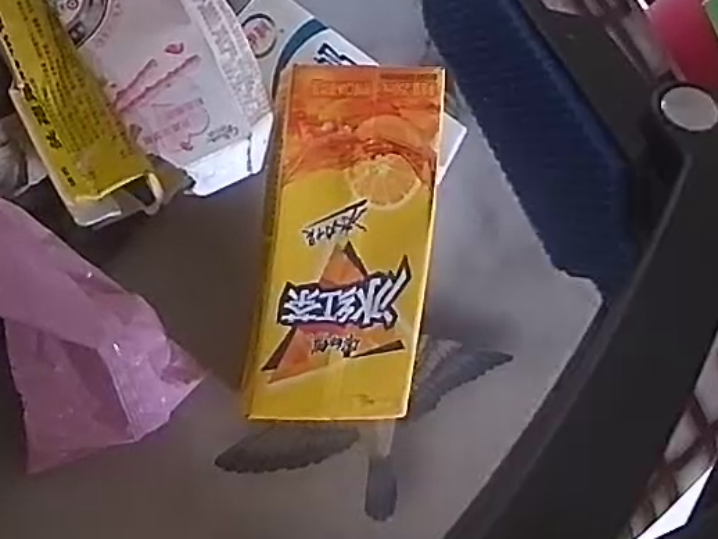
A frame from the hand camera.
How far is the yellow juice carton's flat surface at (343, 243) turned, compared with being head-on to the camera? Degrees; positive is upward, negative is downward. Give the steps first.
Normal (right, down, forward): x=0.23, y=0.12, z=-0.97
Result: -5
